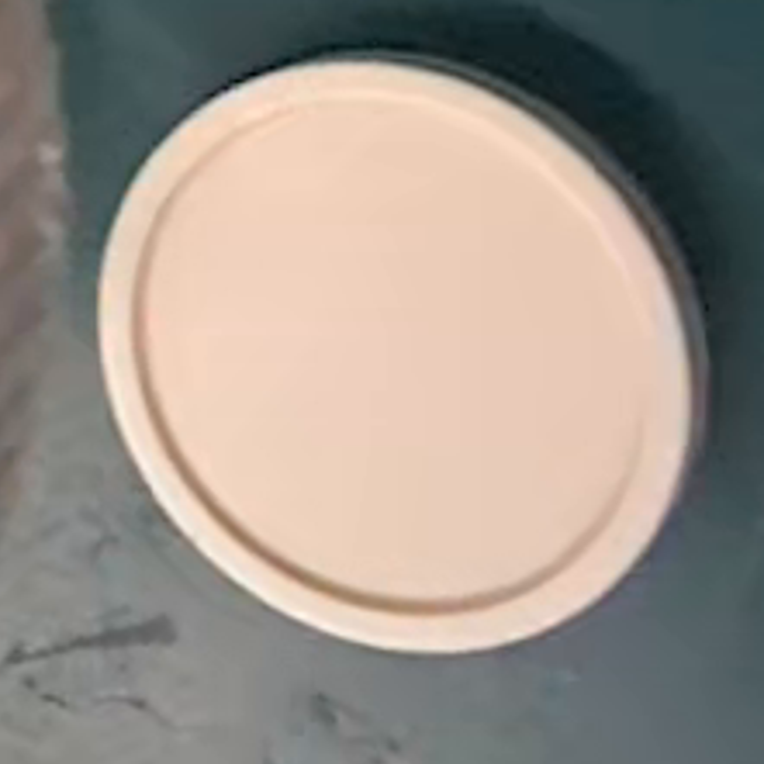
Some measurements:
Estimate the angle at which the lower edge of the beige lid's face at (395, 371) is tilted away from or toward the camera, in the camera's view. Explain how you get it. Normal (right, down, forward): (-0.21, 0.15, -0.97)
Result: 9 degrees away from the camera
